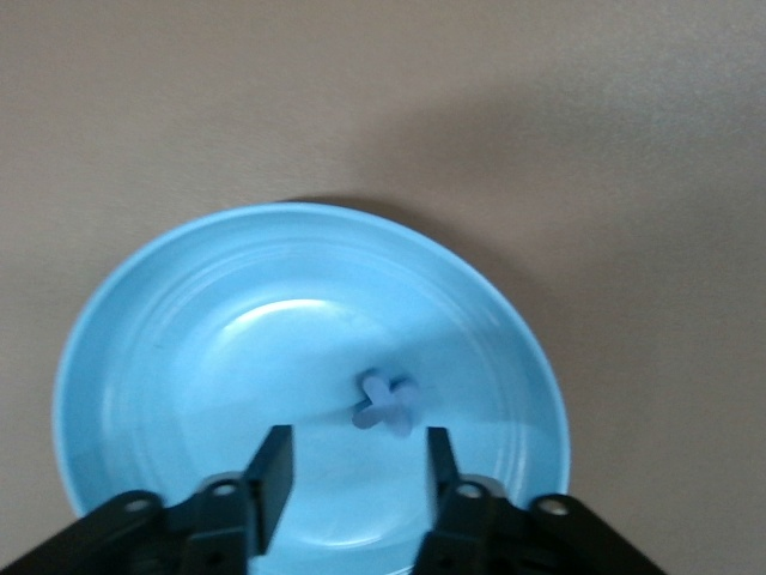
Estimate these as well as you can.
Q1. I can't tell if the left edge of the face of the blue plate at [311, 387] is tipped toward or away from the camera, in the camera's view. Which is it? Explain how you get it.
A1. Normal (right, down, forward): (-0.08, 0.23, -0.97)
Result: away from the camera

